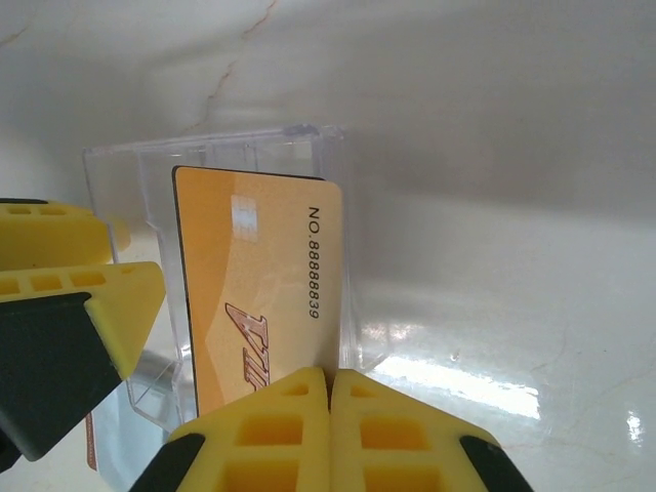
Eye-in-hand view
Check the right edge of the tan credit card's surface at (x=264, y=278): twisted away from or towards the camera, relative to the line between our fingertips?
Towards

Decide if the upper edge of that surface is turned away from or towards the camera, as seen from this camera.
Towards

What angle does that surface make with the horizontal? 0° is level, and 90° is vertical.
8°

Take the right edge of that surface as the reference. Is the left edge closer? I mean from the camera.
No

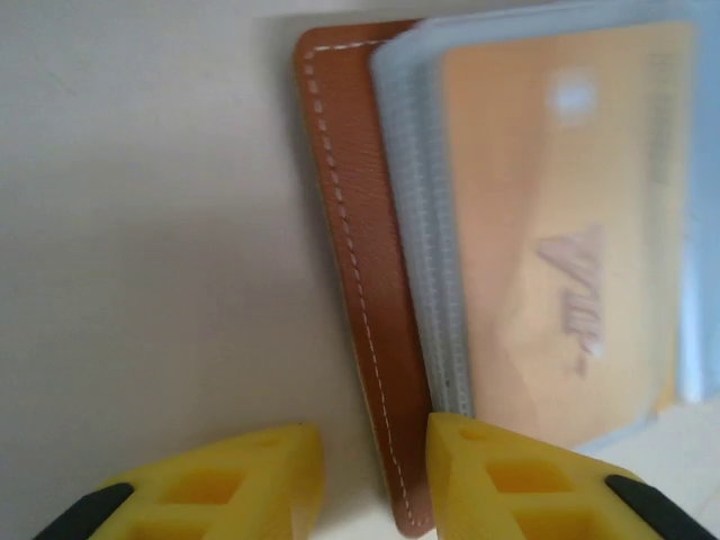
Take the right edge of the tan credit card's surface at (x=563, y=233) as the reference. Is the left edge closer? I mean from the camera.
Yes

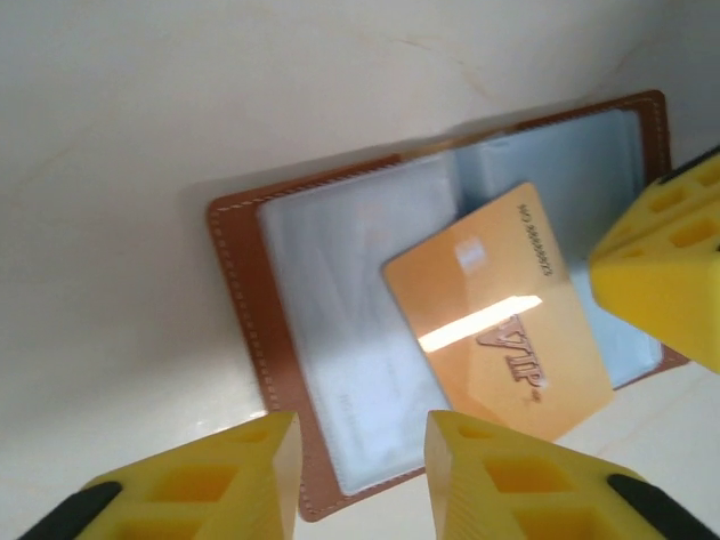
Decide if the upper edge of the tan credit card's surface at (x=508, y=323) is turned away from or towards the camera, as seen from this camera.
Towards

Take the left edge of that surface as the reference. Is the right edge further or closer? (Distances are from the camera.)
Further

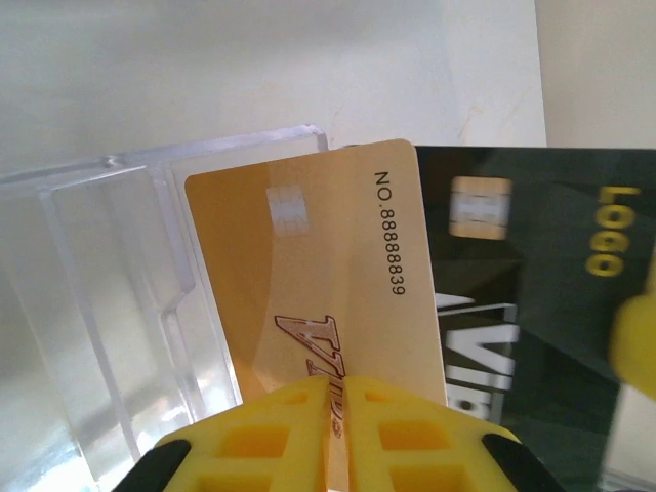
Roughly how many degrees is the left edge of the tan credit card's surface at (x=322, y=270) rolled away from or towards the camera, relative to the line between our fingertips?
22° away

